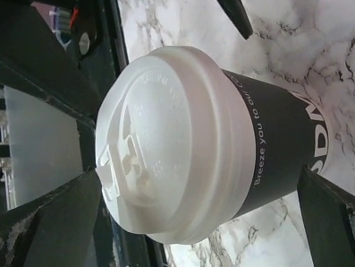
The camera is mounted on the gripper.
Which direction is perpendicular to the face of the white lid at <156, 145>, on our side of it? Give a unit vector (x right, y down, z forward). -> (-0.79, -0.05, -0.62)
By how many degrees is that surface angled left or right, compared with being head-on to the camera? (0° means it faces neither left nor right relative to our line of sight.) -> left by 55°
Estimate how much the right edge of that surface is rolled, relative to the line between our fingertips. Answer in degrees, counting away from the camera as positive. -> -46
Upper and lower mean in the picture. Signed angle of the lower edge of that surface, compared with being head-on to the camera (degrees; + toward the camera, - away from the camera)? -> 3
